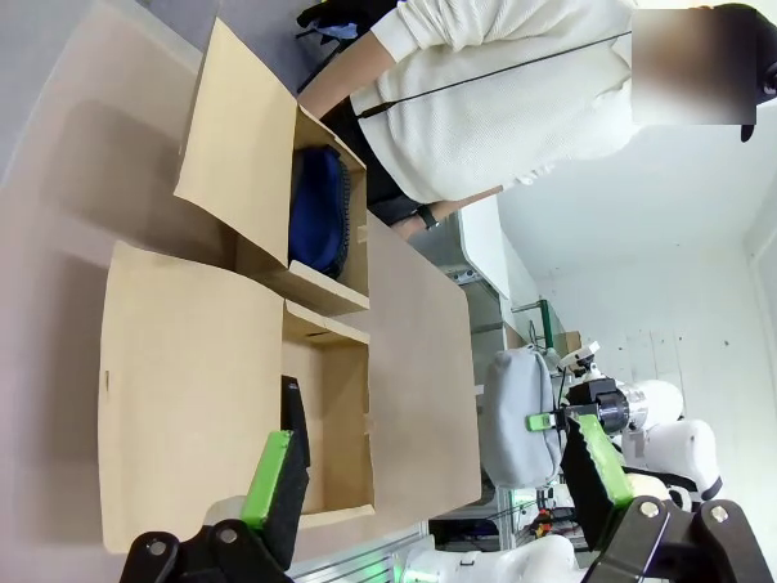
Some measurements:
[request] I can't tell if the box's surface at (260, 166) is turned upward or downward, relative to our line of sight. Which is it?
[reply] Up.
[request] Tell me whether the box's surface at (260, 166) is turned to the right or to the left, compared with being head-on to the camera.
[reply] Right.
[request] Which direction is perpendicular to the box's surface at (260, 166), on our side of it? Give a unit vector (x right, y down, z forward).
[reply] [0.96, -0.13, -0.25]
